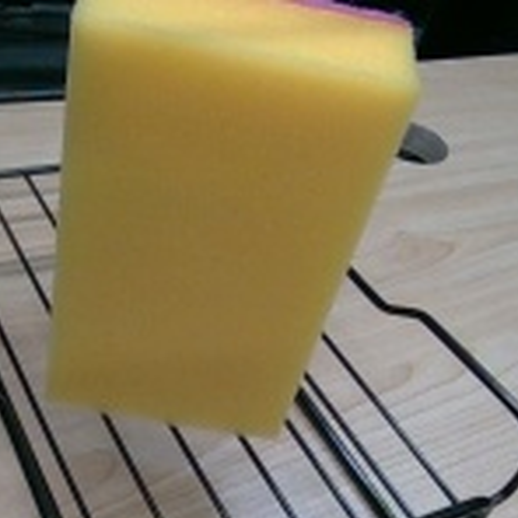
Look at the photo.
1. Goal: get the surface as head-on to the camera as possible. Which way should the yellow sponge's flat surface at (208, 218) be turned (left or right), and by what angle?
turn it left by 2°
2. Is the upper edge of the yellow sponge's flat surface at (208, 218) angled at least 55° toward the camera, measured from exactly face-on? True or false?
false
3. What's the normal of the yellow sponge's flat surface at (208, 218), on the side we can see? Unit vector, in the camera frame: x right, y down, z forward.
(0.08, 0.56, -0.83)
